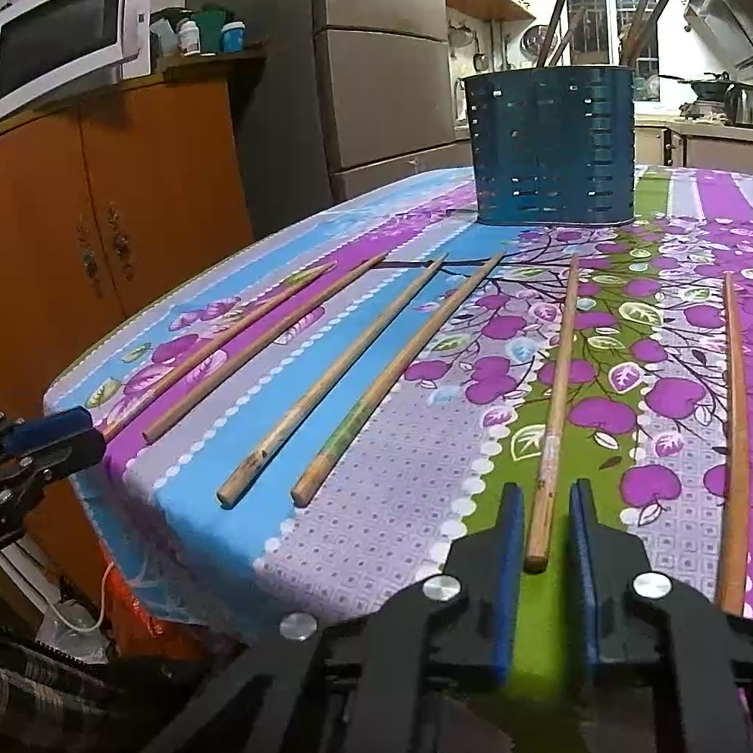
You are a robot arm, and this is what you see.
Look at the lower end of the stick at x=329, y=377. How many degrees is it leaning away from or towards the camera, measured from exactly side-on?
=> 48 deg towards the camera
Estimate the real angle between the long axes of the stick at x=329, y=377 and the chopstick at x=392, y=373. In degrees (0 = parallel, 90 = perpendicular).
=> 3 deg
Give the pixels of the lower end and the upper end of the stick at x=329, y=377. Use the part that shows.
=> x=223, y=506 and x=448, y=257
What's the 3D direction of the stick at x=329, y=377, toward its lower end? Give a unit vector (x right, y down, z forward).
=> (-0.45, 0.54, -0.71)
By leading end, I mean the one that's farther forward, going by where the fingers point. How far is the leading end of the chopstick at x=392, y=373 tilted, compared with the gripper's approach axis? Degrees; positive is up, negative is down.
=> 21
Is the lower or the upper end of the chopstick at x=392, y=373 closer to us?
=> The lower end
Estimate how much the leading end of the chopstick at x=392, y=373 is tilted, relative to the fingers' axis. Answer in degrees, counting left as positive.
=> -13
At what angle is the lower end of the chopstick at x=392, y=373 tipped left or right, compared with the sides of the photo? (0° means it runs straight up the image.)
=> 40 deg left
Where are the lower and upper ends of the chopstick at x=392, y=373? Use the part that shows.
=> x=292, y=503 and x=501, y=250
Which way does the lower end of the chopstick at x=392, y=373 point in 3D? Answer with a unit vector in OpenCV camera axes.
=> (-0.49, 0.55, -0.68)
